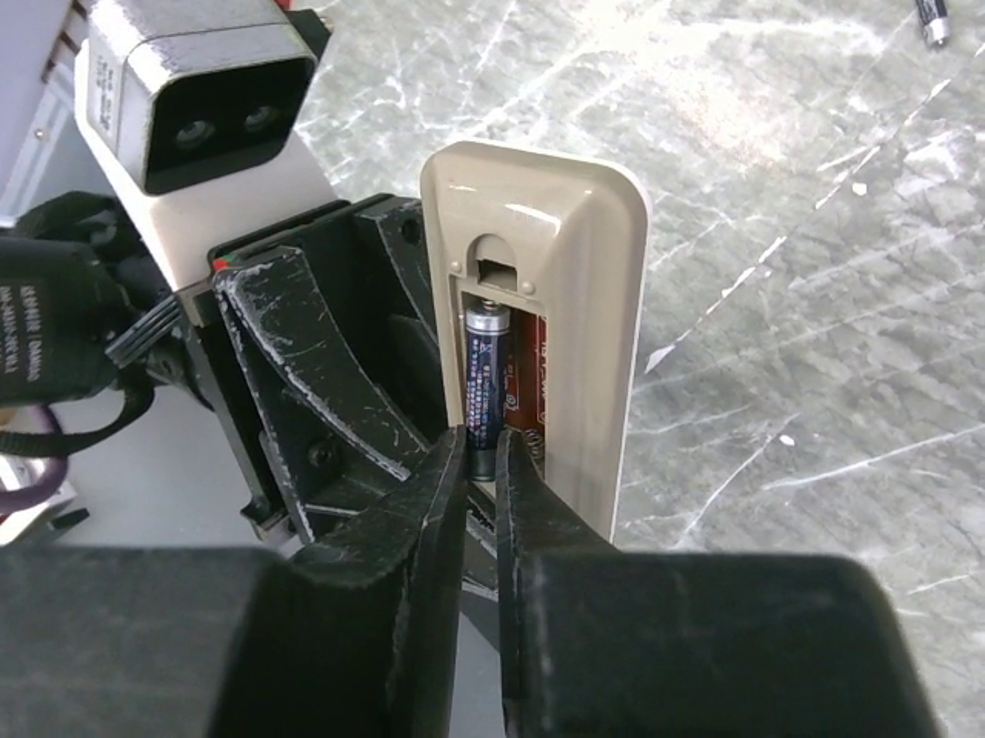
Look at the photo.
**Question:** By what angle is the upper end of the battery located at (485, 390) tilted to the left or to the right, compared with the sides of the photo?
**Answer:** 3° right

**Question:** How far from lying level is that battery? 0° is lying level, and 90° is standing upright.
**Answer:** 13°

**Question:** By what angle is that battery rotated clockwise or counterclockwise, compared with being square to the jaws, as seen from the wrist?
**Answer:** 4° CW

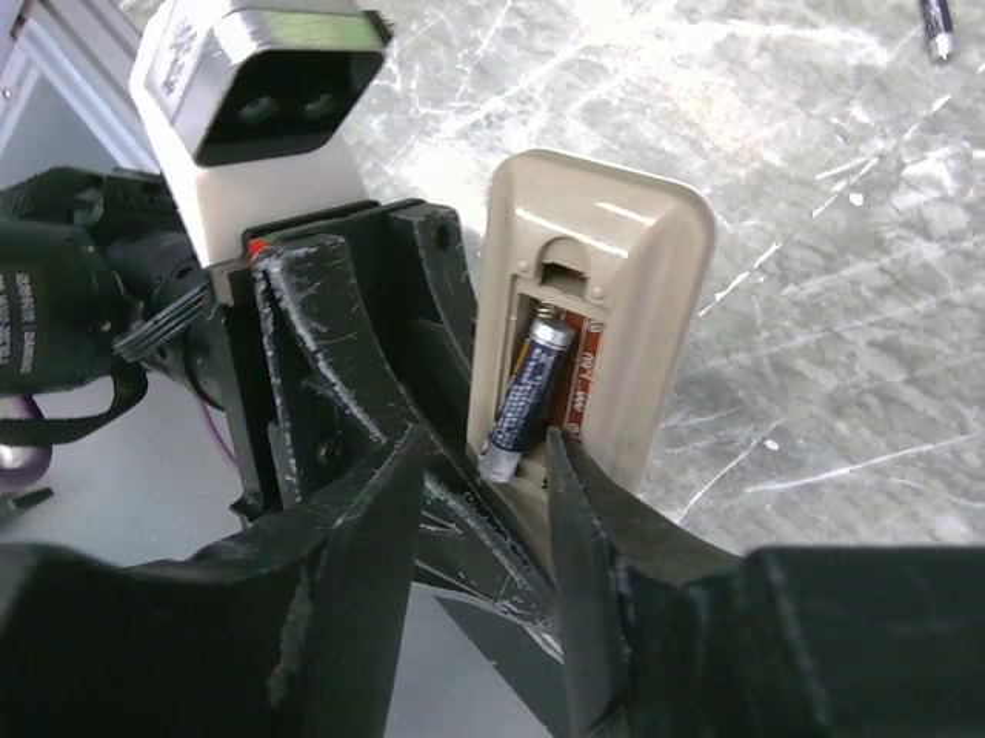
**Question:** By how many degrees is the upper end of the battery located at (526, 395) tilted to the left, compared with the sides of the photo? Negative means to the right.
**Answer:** -22

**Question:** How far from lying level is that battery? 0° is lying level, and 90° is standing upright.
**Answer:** 16°

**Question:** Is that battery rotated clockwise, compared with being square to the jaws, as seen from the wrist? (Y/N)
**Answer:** Y

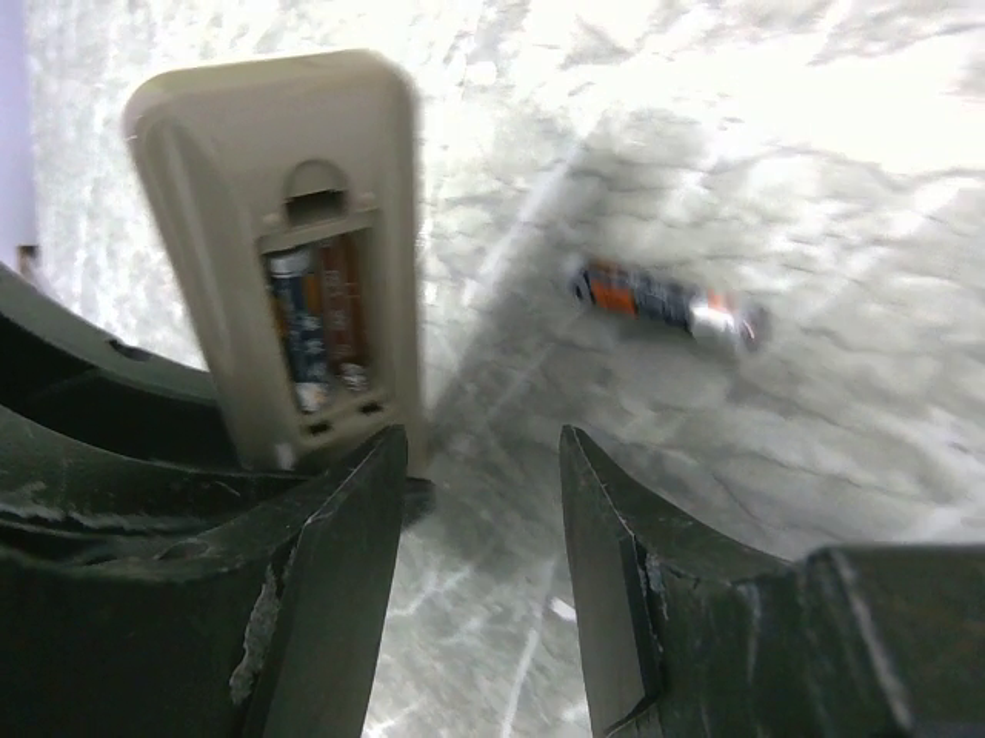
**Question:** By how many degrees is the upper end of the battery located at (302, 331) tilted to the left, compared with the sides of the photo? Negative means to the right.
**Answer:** 11

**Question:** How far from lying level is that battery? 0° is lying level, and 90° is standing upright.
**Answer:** 21°

